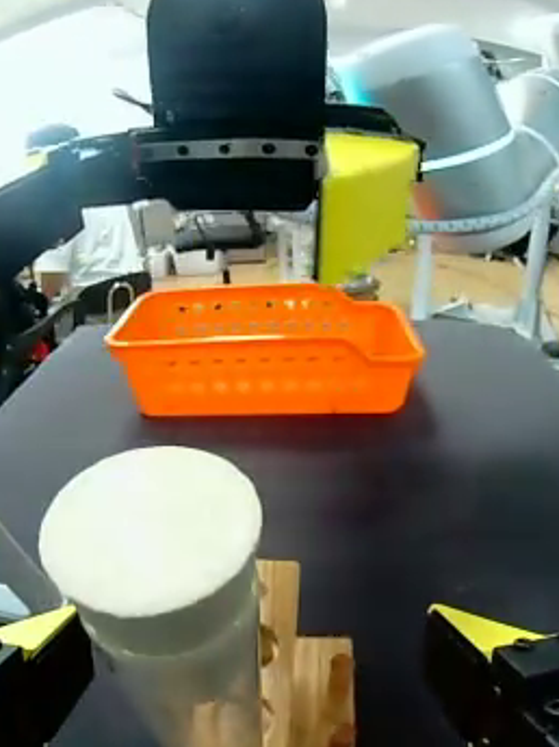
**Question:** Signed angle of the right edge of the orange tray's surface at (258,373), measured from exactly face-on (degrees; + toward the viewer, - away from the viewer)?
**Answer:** 4

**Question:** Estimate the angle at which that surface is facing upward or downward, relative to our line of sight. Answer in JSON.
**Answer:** {"direction": "down", "degrees": 39}

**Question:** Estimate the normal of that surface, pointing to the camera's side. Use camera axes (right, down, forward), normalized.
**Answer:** x=-0.02, y=0.62, z=-0.78

